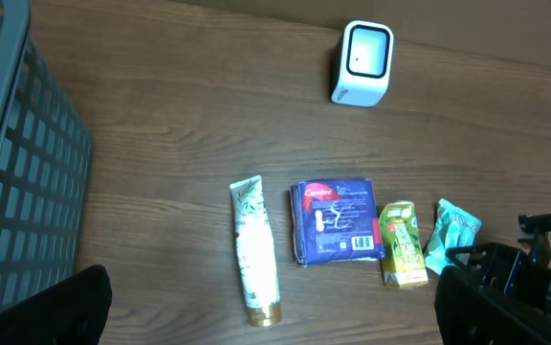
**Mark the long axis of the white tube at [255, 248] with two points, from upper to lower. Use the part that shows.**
[244, 177] and [267, 325]

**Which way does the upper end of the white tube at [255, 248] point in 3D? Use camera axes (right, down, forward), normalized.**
x=-0.17, y=-0.97, z=0.16

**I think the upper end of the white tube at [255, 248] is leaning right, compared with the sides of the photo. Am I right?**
no

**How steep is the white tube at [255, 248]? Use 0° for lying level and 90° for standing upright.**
4 degrees

